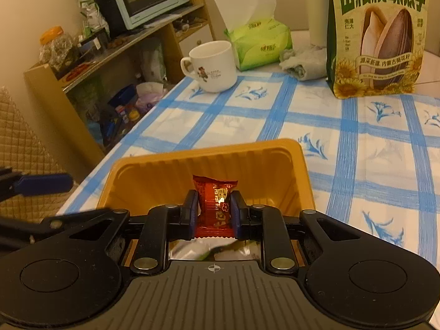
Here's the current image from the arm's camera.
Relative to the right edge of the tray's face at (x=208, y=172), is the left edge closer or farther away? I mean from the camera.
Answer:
farther away
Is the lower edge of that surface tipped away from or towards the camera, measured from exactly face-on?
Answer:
away from the camera
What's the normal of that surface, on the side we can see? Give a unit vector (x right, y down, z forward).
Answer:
(-0.11, 0.55, -0.83)
